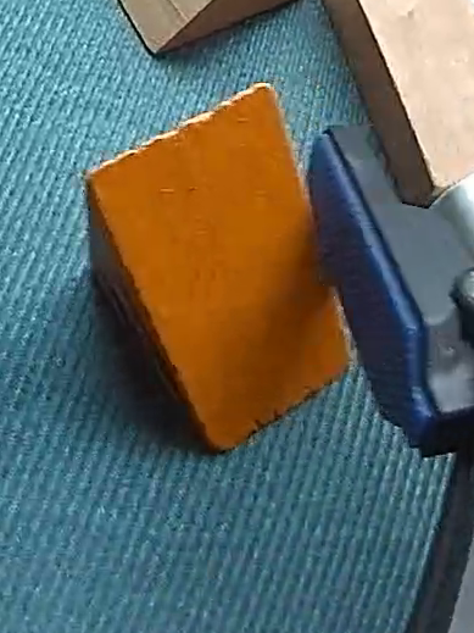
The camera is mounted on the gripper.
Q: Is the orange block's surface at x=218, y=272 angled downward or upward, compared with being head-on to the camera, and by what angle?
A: 20° down
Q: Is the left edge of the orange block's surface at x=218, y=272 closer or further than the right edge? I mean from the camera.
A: Closer
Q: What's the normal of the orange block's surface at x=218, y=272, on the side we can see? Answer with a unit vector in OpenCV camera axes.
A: (0.43, 0.36, -0.83)
